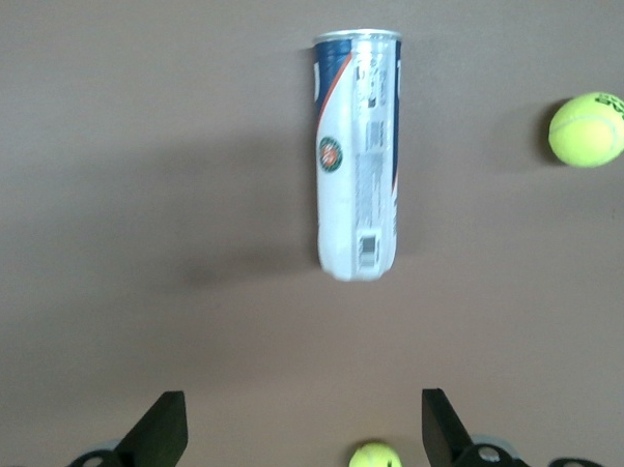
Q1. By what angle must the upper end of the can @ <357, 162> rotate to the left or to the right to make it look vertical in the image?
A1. 0 degrees

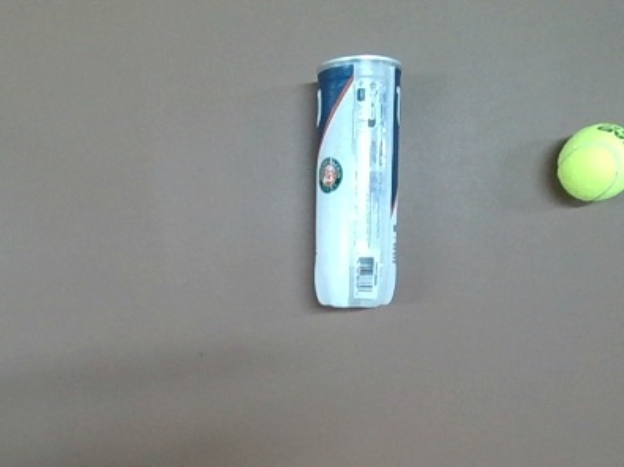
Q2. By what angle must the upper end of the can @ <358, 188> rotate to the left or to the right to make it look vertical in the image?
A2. turn it left by 3 degrees

